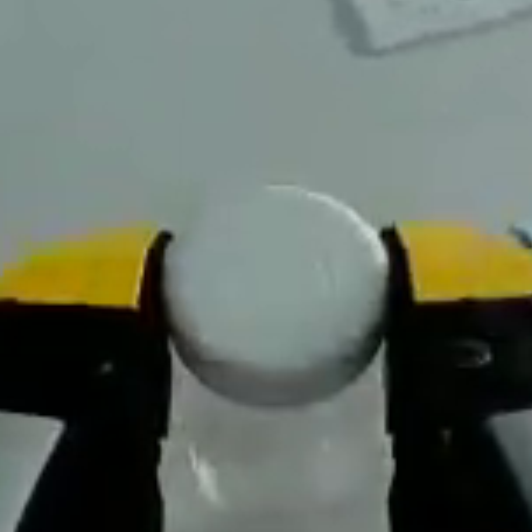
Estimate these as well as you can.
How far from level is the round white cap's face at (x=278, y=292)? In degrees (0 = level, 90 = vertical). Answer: 16°
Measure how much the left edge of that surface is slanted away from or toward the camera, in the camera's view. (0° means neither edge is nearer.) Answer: Toward the camera by 2°
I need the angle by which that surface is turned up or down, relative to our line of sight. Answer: Up by 4°
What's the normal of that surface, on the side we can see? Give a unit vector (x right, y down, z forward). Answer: x=0.01, y=-0.11, z=-0.99
